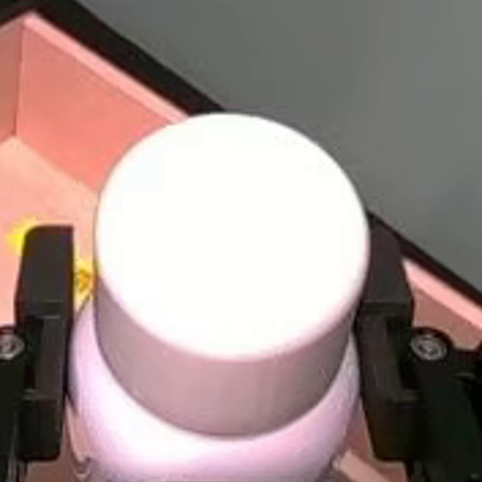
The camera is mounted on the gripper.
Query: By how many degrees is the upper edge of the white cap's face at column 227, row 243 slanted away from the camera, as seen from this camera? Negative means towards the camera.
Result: 38
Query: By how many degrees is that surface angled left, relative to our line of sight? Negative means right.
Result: -4
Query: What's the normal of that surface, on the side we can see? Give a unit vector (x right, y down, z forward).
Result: (0.07, -0.62, -0.78)
